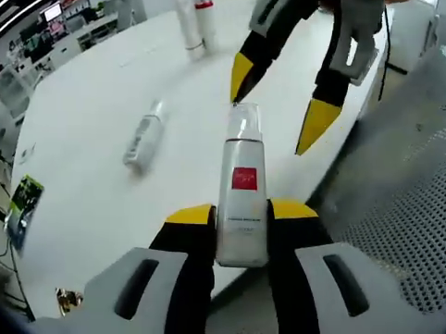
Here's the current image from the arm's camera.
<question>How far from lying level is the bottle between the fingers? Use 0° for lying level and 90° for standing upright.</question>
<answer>2°</answer>
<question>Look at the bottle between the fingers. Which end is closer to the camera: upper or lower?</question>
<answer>The lower end</answer>
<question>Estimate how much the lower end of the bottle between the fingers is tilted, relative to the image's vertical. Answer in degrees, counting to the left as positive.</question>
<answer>2</answer>
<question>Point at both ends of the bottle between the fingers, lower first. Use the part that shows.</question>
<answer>(239, 267) and (245, 104)</answer>
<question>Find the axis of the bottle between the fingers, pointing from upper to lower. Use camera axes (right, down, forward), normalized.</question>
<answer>(-0.10, 0.86, -0.50)</answer>
